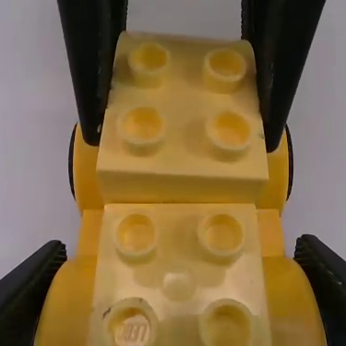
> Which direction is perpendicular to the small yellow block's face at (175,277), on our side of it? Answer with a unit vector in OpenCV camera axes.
[0.01, -0.44, -0.90]
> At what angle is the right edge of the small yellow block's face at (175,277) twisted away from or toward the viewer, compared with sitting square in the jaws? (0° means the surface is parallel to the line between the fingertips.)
away by 2 degrees
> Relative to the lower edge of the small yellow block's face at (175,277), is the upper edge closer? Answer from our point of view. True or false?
false
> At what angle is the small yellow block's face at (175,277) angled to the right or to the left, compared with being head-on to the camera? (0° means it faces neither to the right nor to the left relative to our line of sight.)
right by 1 degree
